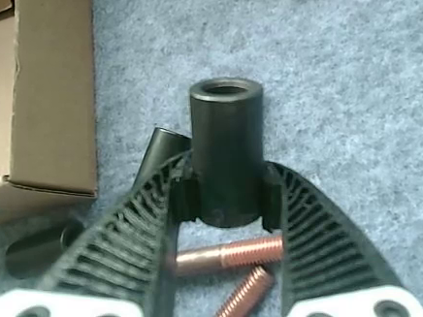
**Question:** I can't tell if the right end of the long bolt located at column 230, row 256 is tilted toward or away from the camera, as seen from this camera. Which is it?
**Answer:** Toward.

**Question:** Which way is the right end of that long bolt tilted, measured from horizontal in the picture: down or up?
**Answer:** Up.

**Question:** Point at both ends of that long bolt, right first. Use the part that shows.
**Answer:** column 283, row 247 and column 176, row 265

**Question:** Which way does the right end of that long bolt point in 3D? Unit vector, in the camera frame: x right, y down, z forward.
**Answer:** (0.92, -0.19, -0.35)

